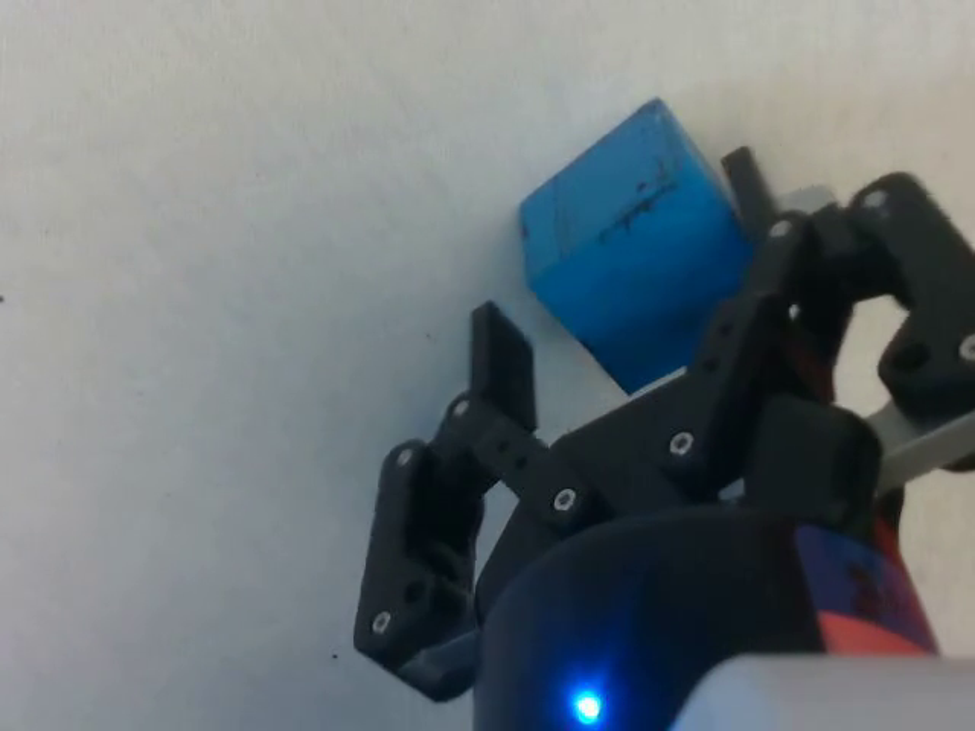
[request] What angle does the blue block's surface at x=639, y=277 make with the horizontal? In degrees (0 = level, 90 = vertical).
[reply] 7 degrees
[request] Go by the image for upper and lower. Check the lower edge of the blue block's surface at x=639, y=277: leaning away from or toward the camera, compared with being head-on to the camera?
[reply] away
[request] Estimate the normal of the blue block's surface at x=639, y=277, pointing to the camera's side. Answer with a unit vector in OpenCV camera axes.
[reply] [-0.11, 0.61, -0.79]
